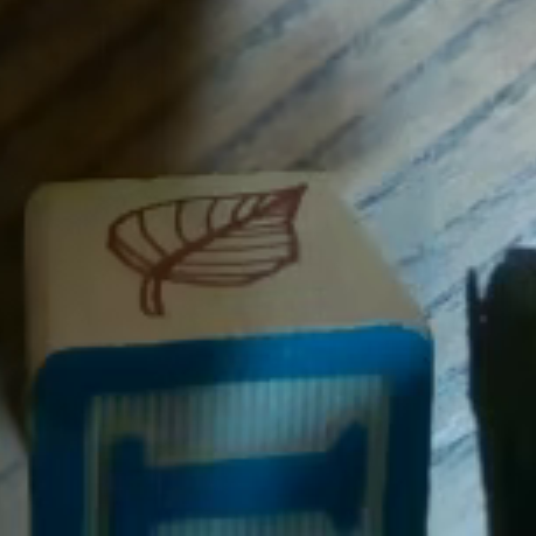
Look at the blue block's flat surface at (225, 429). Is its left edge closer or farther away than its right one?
Closer
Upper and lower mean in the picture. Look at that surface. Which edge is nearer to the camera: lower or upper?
Upper
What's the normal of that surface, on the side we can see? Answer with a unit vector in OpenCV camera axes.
x=0.19, y=0.41, z=-0.89
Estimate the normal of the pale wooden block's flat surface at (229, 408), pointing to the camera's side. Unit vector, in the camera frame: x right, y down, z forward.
x=0.19, y=0.40, z=-0.90
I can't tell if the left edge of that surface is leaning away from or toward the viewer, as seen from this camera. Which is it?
Toward
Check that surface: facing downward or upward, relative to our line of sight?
Down
